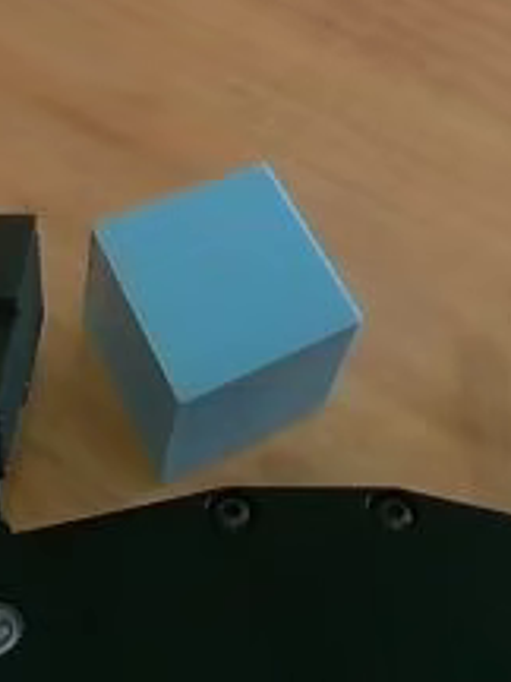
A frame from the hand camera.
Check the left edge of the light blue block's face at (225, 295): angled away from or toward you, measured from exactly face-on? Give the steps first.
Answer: Normal (right, down, forward): [0.14, -0.43, -0.89]
Result: toward
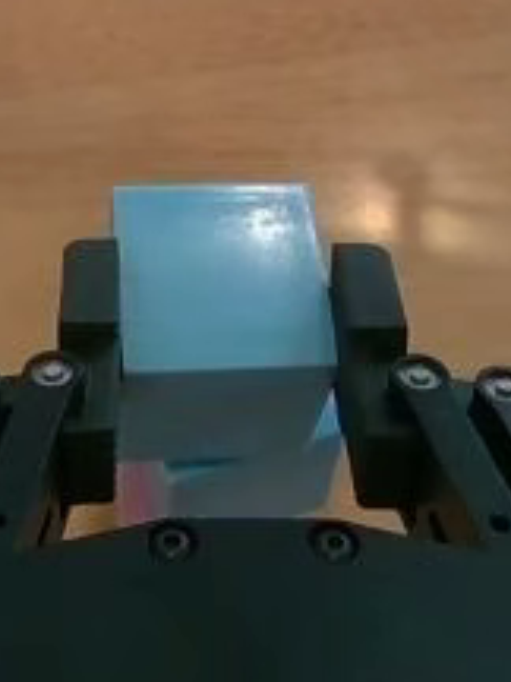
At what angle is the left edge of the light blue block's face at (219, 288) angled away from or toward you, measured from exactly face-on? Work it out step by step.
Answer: Normal (right, down, forward): [0.08, -0.56, -0.82]
Result: 4 degrees toward
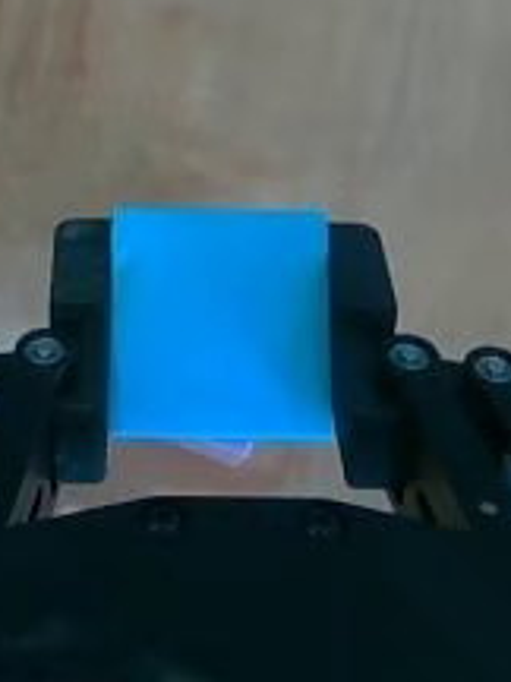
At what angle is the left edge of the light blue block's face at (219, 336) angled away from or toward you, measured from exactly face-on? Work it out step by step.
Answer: Normal (right, down, forward): [0.05, -0.22, -0.97]
Result: 1 degree toward
